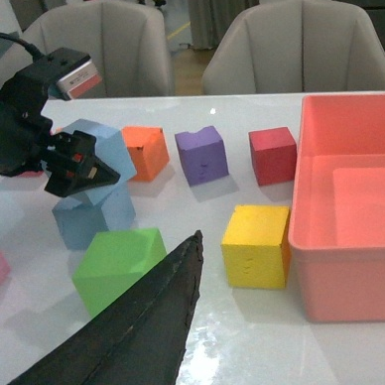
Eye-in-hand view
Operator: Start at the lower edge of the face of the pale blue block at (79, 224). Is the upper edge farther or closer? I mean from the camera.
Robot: Closer.
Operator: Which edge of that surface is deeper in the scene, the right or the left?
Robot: The left edge.
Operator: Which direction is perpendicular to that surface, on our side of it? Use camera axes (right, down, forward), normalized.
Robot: x=-0.19, y=0.61, z=-0.77
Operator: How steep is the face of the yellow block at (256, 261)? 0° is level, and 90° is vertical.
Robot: 90 deg.
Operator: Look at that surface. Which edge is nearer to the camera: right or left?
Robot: The right edge.
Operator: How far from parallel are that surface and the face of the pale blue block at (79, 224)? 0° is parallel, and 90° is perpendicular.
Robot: 9 deg.
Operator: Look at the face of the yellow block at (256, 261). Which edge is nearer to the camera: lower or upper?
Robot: The upper edge.
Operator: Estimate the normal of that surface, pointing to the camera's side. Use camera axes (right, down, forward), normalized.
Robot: x=-0.35, y=0.59, z=-0.73
